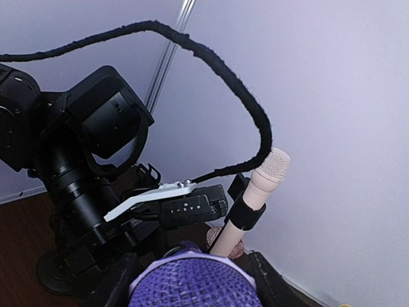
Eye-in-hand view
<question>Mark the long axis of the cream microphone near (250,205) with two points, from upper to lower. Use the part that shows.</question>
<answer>(282,151) and (215,257)</answer>
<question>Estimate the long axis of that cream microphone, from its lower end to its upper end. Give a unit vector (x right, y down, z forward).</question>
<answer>x=0.38, y=-0.84, z=-0.40</answer>
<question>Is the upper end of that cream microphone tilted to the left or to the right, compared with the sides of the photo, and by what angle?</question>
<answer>Right by 32 deg</answer>
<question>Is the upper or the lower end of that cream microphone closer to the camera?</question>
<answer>Upper</answer>
